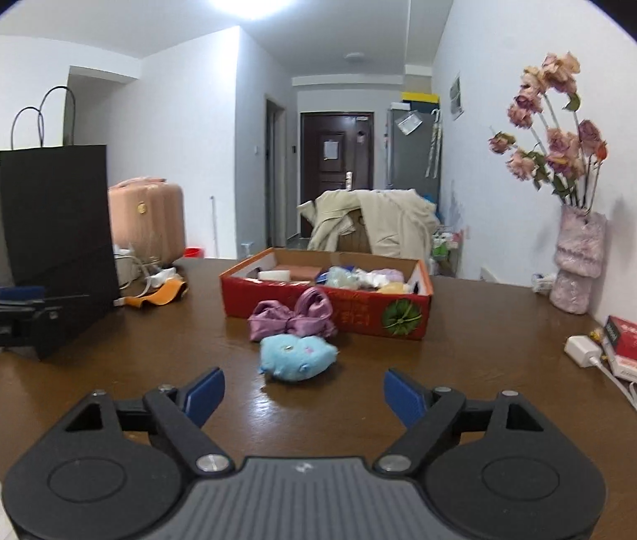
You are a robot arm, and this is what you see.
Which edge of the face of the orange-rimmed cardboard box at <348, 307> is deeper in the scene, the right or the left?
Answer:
Left.
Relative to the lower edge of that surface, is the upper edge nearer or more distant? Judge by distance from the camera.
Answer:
Nearer.
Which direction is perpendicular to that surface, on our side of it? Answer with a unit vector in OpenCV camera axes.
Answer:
(-0.24, 0.30, -0.92)
